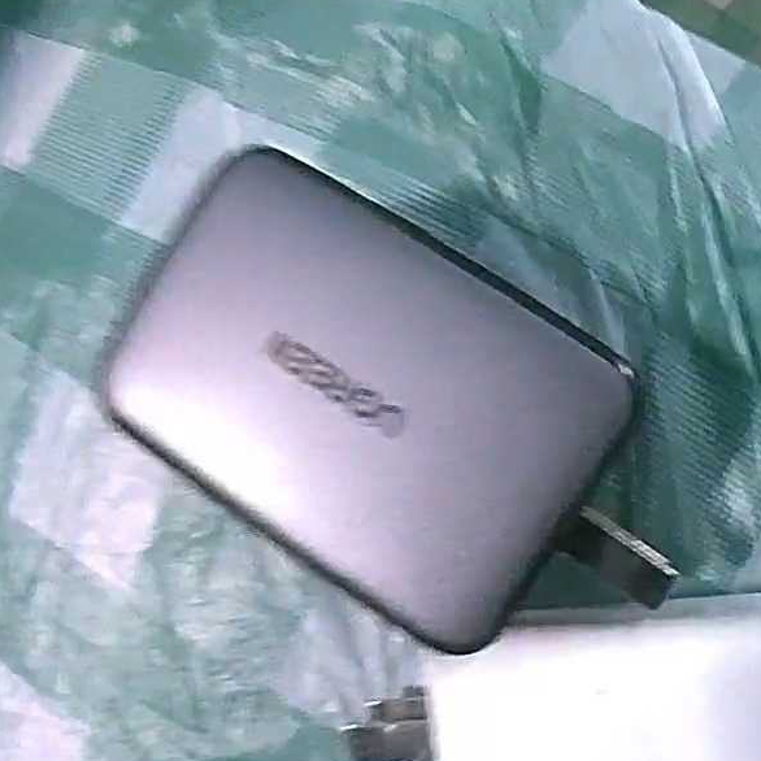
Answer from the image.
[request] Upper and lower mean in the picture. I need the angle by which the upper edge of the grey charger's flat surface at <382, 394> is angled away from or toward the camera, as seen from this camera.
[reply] 5 degrees away
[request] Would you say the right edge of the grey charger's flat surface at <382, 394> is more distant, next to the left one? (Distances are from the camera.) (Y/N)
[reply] N
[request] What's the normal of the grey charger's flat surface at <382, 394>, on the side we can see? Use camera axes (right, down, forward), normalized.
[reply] (-0.27, -0.11, -0.96)
